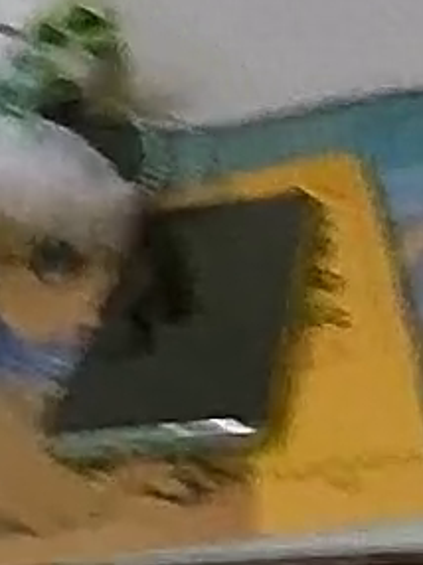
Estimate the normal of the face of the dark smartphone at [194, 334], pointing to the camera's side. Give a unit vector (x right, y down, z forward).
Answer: [-0.16, -0.89, -0.43]
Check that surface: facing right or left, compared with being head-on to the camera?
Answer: left
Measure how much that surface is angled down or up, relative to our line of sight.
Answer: 62 degrees up
